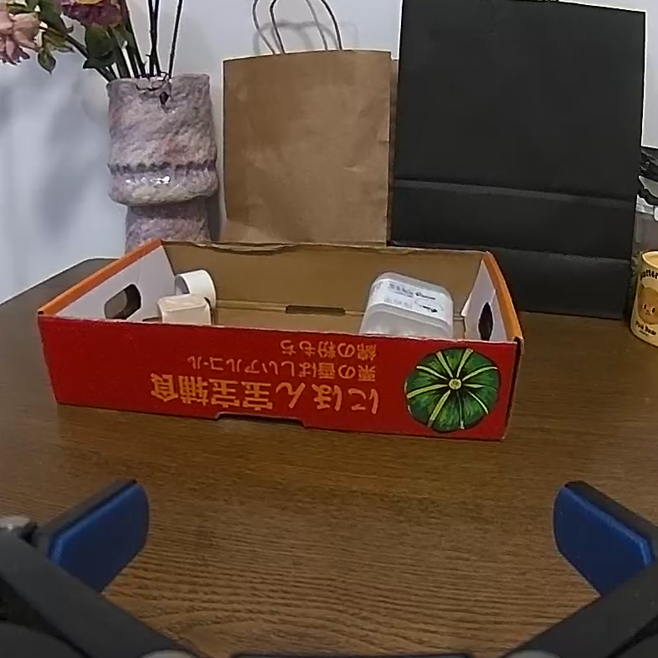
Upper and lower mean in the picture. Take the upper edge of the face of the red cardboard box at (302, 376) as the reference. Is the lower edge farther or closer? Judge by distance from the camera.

Farther.

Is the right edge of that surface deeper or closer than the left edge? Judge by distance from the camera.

Closer.

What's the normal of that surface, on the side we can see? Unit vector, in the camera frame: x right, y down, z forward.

[-0.15, 0.40, -0.90]

